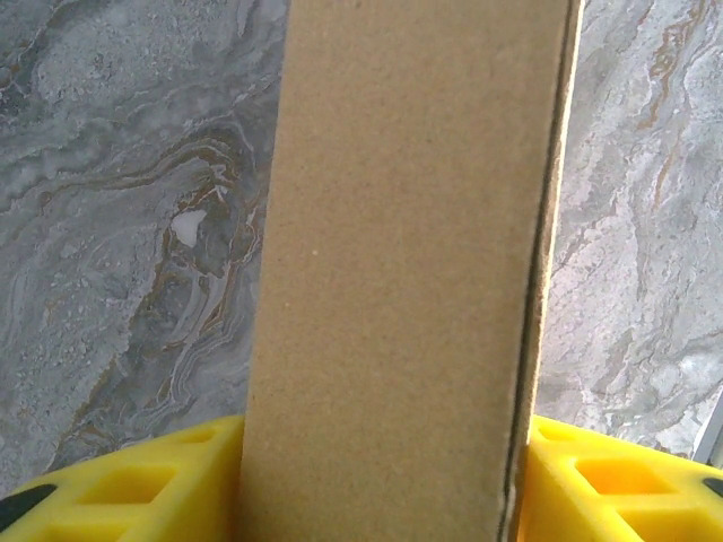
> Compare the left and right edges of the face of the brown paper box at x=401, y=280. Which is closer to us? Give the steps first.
Normal (right, down, forward): x=-0.32, y=0.00, z=-0.95
Result: The right edge.
